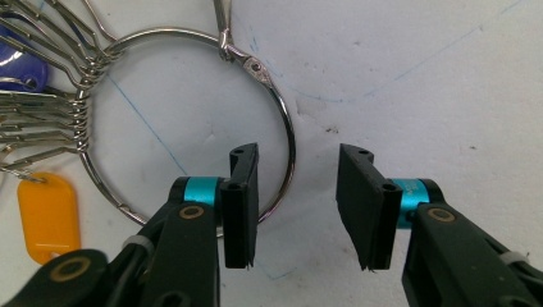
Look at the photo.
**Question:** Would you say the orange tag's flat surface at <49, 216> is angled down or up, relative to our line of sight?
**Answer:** down

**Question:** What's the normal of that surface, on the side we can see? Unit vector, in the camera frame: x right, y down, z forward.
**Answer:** x=0.10, y=0.31, z=-0.94

